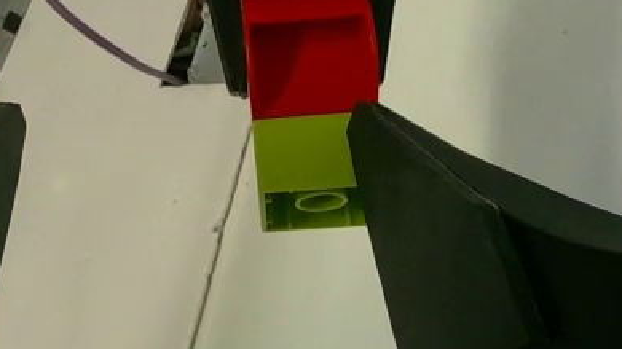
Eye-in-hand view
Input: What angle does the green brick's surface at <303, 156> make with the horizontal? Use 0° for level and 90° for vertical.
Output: 33 degrees.
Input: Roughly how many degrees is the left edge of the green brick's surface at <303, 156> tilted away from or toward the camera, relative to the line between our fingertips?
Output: 9 degrees away from the camera.
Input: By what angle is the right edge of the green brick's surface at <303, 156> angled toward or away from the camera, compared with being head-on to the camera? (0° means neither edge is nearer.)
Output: 0 degrees.
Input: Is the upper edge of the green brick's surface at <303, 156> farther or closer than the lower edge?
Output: Farther.
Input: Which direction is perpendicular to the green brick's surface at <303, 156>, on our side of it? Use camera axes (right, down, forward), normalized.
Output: [0.01, -0.31, -0.95]
